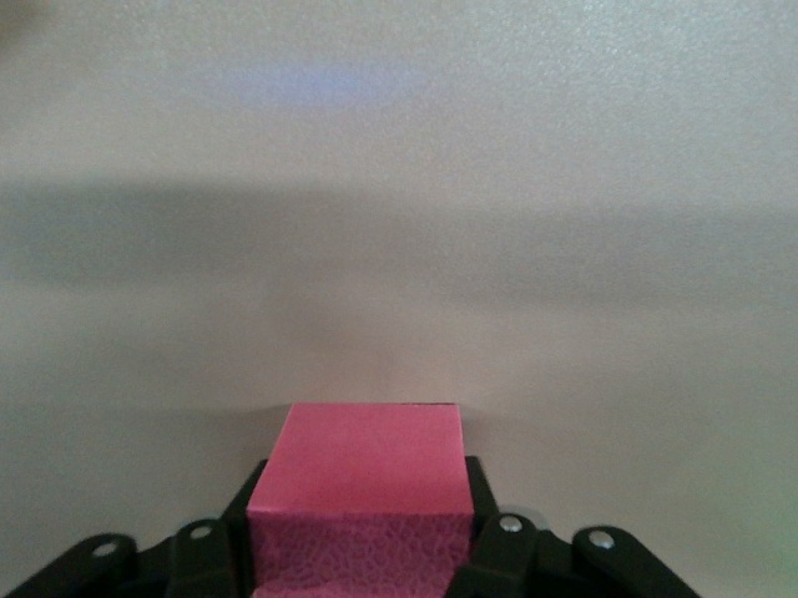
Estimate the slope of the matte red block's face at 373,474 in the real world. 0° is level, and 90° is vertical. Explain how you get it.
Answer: Normal (right, down, forward): (0.01, -0.96, -0.29)
Up: (0.00, 0.34, -0.94)
Result: 87°
